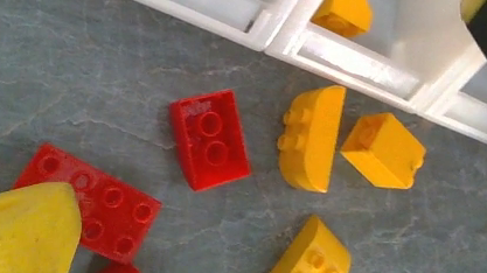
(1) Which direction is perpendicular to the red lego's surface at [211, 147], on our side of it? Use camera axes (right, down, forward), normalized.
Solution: [0.32, -0.05, -0.95]
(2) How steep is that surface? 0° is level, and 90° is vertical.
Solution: 5°
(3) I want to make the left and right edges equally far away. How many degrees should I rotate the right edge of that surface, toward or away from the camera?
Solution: turn it toward the camera by 15°
